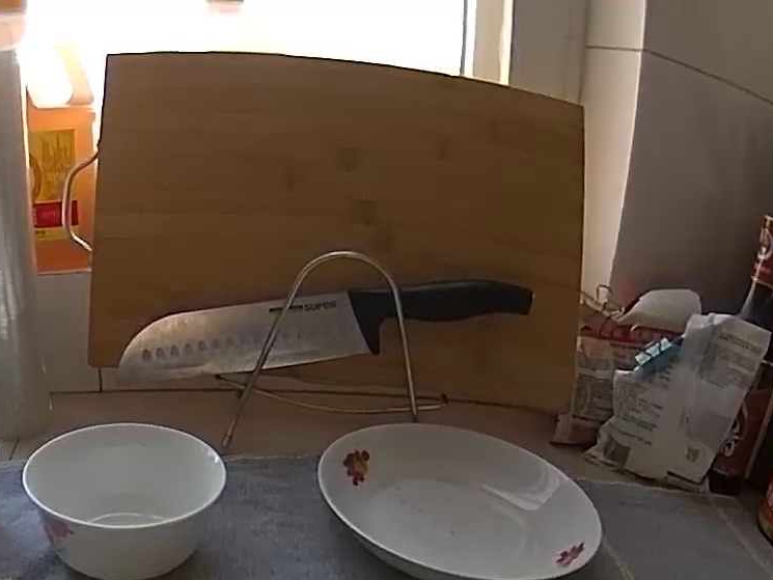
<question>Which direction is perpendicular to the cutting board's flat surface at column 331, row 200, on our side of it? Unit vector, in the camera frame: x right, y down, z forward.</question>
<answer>(0.15, -0.10, -0.98)</answer>
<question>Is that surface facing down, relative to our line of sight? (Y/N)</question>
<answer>N</answer>
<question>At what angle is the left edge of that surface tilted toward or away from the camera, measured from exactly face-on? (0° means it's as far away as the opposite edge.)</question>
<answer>toward by 5°</answer>
